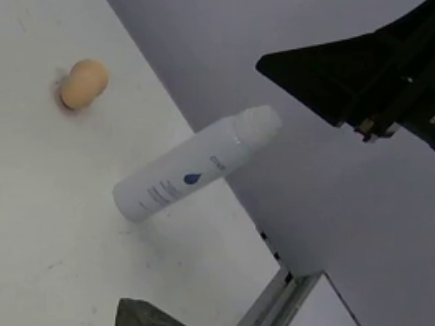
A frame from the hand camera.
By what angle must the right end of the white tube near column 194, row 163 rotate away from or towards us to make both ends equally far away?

Turn it 25 deg away from us

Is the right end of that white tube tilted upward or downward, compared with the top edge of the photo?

Upward

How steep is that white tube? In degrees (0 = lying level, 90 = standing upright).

88 deg

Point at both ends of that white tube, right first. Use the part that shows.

column 278, row 116 and column 117, row 207

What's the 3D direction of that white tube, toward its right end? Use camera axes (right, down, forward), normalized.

[0.80, -0.46, -0.38]

